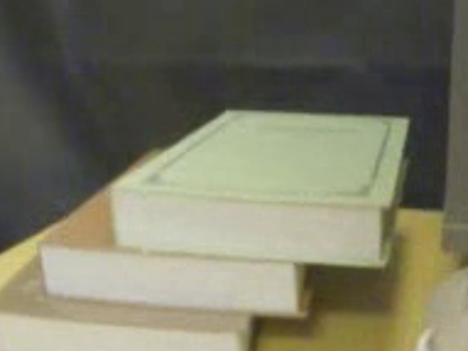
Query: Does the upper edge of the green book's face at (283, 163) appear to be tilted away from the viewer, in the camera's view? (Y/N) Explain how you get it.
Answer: Normal (right, down, forward): (-0.02, -0.95, -0.30)
Result: Y
